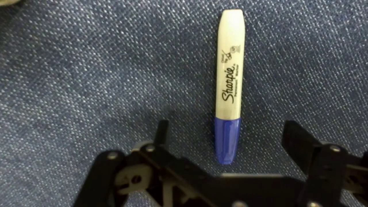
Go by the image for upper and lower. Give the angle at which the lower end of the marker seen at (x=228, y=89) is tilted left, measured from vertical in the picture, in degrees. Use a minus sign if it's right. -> 2
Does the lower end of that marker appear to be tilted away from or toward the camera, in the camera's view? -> away from the camera
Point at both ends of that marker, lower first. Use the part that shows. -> (x=225, y=164) and (x=231, y=9)
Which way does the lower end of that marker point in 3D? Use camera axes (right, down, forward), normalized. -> (0.05, 0.92, 0.40)
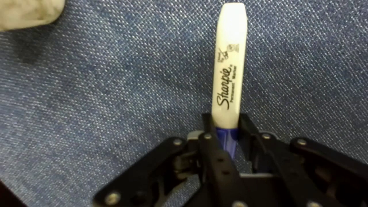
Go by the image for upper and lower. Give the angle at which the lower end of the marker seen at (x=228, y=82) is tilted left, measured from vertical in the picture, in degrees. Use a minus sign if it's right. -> 3
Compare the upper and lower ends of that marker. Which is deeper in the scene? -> the lower end
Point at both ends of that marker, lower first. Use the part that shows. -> (x=224, y=157) and (x=232, y=2)
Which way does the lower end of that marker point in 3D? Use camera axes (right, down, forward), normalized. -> (0.01, 0.96, 0.30)
